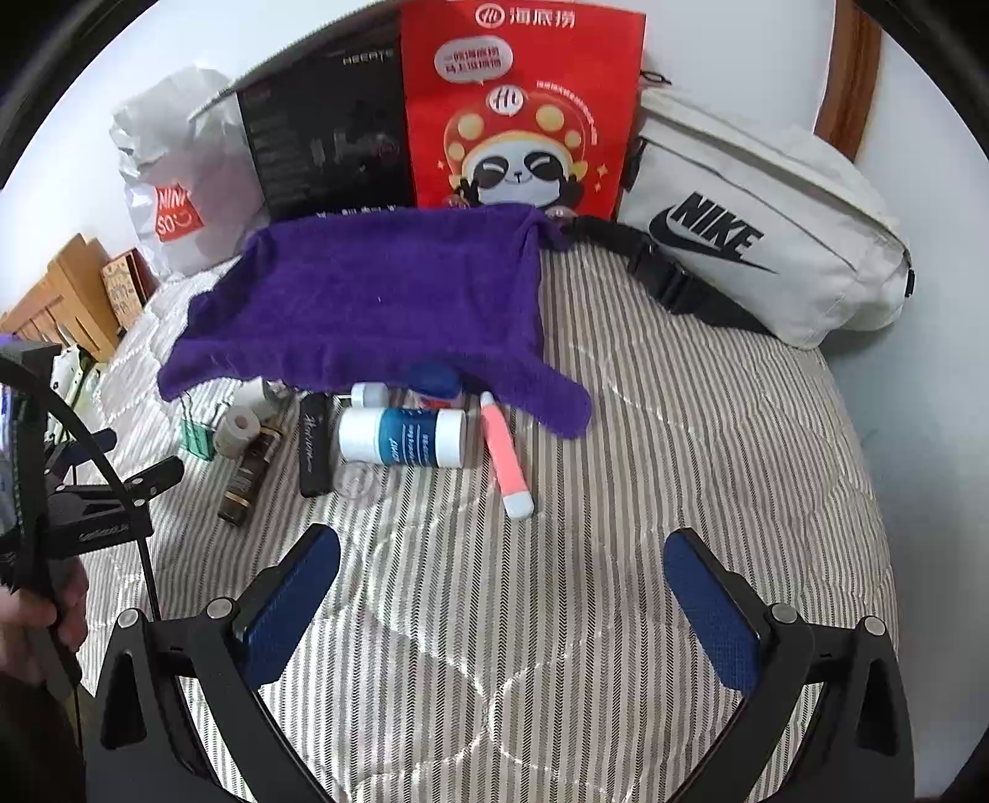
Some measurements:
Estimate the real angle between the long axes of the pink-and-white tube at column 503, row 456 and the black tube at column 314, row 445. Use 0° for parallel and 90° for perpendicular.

2 deg

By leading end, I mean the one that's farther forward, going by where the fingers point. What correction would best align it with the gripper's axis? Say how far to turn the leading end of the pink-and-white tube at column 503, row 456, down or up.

turn it 45 deg down

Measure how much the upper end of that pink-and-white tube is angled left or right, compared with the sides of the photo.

17 deg left

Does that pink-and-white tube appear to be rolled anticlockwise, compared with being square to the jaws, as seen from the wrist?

yes

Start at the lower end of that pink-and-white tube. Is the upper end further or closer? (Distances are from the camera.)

further

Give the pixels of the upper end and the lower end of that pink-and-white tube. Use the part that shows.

column 484, row 392 and column 522, row 519

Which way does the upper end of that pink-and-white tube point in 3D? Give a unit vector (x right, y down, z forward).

(-0.25, -0.81, 0.54)

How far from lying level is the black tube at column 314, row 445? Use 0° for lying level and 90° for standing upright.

1 deg

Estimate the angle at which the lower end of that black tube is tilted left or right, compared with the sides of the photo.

2 deg right

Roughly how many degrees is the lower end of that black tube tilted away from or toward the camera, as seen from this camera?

32 deg toward

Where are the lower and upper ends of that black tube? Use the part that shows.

column 317, row 498 and column 313, row 392

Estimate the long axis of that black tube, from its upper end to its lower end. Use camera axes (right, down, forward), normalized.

(0.27, 0.79, -0.54)

